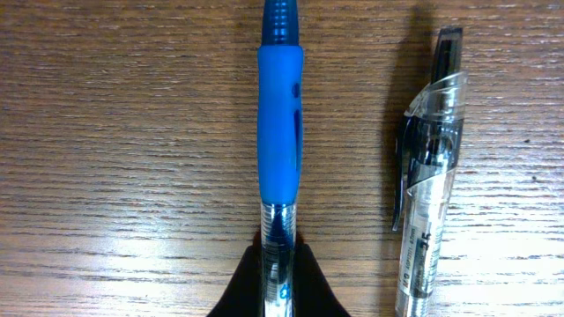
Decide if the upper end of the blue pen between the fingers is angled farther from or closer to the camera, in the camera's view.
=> Closer to the camera
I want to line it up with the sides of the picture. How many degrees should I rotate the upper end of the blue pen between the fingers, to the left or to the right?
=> Turn it to the left by 1°
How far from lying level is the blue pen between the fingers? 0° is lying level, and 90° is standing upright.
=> 4°
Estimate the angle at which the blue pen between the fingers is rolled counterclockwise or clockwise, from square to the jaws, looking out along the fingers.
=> 0°
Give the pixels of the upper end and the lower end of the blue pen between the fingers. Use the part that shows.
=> 281,0 and 278,316
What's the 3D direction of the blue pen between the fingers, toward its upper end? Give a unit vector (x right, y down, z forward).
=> x=0.01, y=-0.96, z=-0.29
